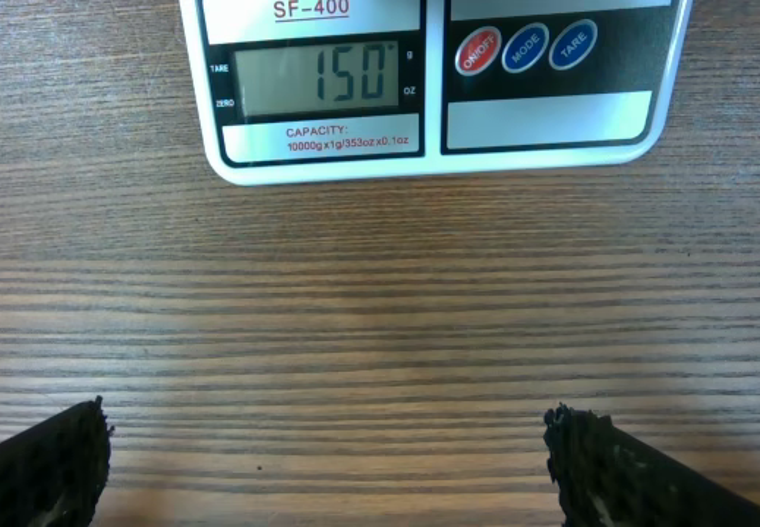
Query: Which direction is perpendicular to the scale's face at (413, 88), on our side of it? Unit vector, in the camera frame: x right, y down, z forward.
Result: [0.07, 0.41, -0.91]
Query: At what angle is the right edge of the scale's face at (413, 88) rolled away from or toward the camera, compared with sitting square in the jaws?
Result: 0°
